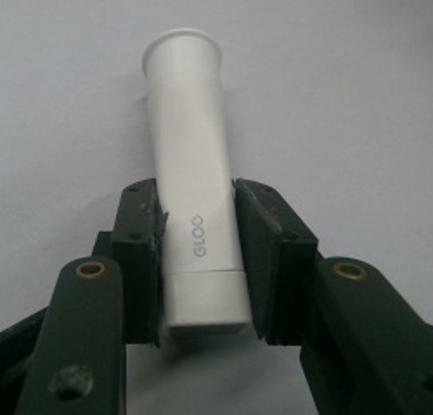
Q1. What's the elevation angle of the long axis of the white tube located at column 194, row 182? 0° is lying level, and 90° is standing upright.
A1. 9°

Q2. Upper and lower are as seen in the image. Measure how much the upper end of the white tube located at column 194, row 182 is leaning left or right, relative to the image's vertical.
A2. left by 6°

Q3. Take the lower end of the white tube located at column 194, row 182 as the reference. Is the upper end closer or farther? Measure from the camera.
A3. farther

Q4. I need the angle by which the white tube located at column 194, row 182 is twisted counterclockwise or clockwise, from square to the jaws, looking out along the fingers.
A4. counterclockwise by 5°

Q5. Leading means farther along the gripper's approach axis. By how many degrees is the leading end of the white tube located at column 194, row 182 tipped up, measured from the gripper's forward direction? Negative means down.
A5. 53

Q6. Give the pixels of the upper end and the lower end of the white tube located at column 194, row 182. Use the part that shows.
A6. column 177, row 29 and column 210, row 329

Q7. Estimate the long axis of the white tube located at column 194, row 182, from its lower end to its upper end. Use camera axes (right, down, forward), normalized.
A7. [-0.12, -0.94, 0.32]

